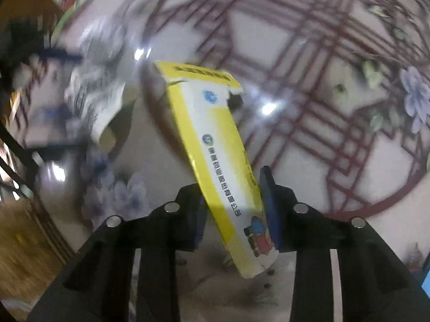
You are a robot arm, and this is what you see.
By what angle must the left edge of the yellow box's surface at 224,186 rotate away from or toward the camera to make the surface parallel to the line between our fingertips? turn it away from the camera by 30°
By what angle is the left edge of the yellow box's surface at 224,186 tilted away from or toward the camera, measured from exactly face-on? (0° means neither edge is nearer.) toward the camera by 27°
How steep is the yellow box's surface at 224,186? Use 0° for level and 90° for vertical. 33°
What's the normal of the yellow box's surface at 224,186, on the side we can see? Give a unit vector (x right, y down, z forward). (0.41, -0.08, -0.91)
